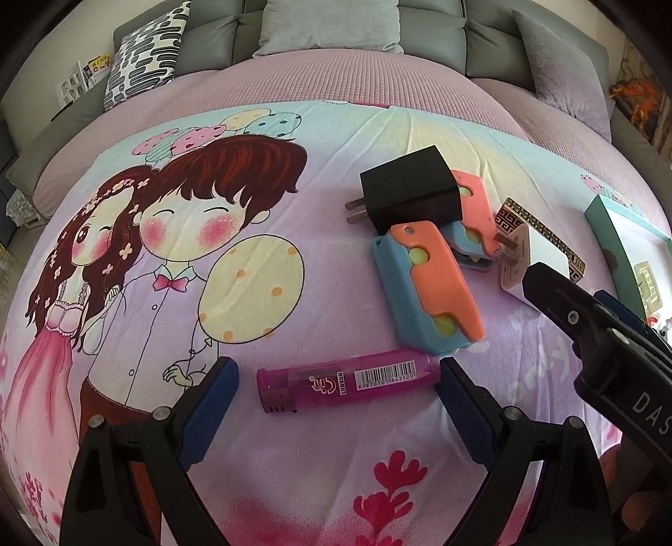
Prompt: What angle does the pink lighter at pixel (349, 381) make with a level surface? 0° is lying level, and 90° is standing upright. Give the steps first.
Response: Ends: left (258, 392); right (439, 362)
Axis, right to left (right, down, forward): [-0.99, 0.16, -0.04]
Up: [0.00, -0.55, -0.84]
Result: 3 deg

